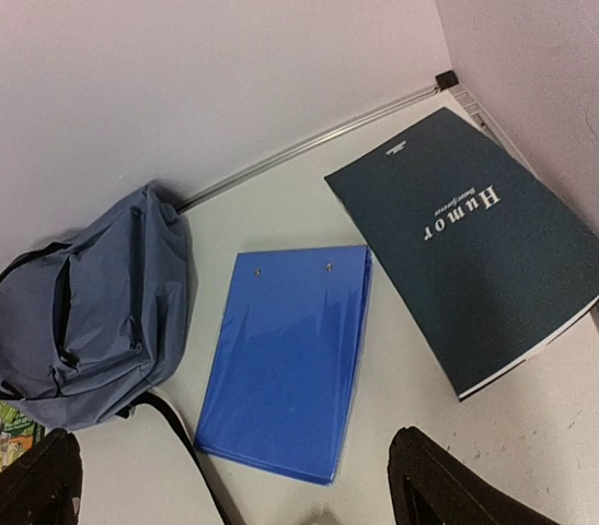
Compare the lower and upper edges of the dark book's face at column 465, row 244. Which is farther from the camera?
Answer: the upper edge
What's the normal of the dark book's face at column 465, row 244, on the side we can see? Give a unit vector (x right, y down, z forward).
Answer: (-0.43, -0.47, -0.77)
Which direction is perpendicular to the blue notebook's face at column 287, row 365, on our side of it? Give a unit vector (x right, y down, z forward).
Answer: (-0.44, -0.41, -0.80)
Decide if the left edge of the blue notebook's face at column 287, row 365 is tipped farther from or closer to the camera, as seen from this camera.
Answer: farther from the camera
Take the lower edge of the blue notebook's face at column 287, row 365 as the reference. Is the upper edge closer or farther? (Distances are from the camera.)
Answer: farther
